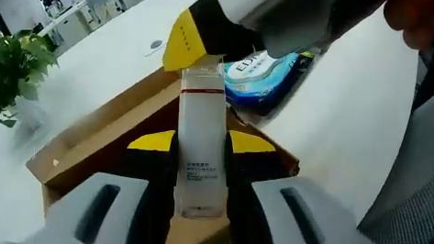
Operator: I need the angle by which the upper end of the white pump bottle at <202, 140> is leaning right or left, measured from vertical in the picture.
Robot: 0°
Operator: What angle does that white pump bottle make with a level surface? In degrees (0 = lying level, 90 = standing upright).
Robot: 24°
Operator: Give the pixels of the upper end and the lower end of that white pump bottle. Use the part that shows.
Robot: <201, 60> and <202, 218>
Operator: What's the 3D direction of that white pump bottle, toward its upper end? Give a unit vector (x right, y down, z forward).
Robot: [-0.03, -0.99, 0.13]
